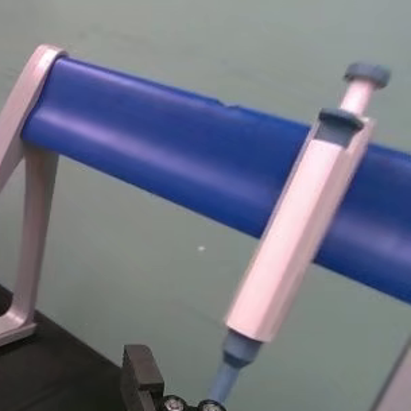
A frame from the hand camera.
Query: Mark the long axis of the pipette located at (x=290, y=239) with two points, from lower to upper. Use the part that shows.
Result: (x=215, y=401) and (x=370, y=64)
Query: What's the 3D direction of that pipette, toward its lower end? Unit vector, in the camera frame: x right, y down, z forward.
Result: x=-0.38, y=0.92, z=-0.01
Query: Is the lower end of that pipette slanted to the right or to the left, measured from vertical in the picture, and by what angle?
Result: Left by 25°.
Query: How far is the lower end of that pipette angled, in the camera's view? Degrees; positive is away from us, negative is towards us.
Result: -1
